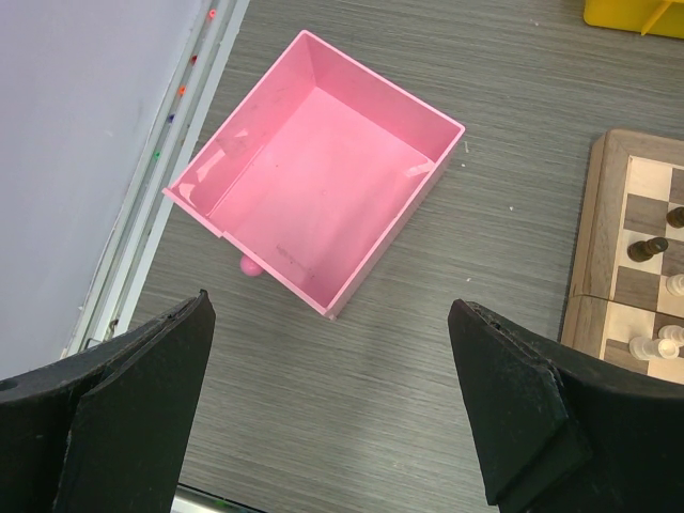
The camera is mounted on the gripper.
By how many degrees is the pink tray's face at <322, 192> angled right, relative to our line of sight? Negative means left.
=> -7
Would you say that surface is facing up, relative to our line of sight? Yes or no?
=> Yes.
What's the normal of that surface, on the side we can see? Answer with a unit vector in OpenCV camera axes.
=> (-0.08, -0.21, -0.98)
